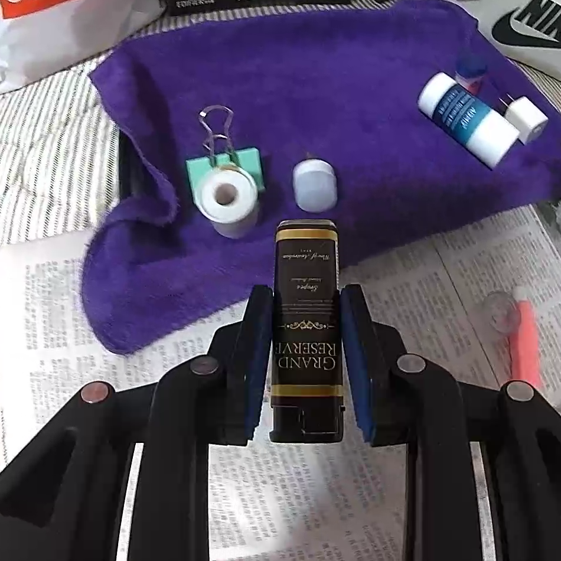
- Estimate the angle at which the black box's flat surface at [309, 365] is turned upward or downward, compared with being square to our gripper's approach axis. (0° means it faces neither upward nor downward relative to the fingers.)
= 43° up
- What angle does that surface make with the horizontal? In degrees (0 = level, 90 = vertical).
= 8°
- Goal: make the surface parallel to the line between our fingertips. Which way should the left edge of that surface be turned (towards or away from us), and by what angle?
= Turn it 1° towards us
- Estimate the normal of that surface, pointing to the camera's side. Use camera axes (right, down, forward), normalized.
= x=-0.06, y=-0.28, z=-0.96
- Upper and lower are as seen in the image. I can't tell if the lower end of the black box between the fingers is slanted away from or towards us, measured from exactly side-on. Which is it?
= Towards
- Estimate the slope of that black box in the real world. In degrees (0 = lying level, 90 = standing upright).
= 5°
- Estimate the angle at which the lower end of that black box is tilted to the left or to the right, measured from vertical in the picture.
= 0°
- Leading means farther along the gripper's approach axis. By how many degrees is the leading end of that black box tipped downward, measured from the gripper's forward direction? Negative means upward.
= -45
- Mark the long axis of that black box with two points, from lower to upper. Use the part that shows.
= [307, 443] and [307, 219]
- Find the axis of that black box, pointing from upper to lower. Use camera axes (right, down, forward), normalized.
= x=-0.03, y=0.96, z=-0.29
